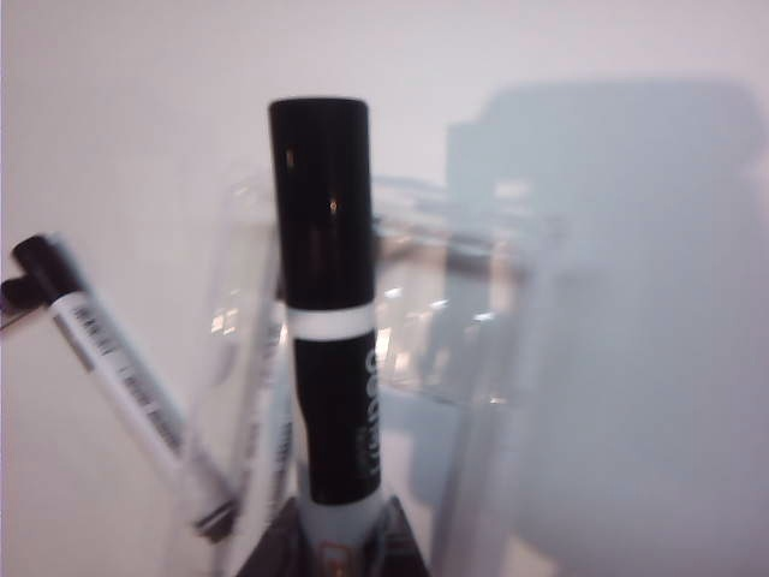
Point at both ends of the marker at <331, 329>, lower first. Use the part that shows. <342, 575> and <320, 99>
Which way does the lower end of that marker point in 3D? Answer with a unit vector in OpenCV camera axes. [0.03, 0.99, 0.14]
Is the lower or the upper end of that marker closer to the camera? The upper end
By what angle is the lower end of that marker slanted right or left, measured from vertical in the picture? 3 deg right
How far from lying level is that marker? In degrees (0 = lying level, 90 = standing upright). 8 deg
